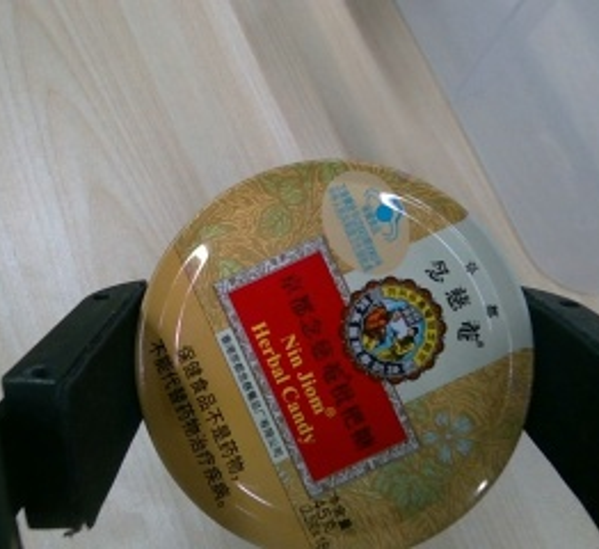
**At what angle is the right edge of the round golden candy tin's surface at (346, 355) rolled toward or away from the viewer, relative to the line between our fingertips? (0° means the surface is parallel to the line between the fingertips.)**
2° toward

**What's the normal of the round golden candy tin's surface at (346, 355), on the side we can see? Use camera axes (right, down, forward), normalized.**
[0.03, -0.05, -1.00]

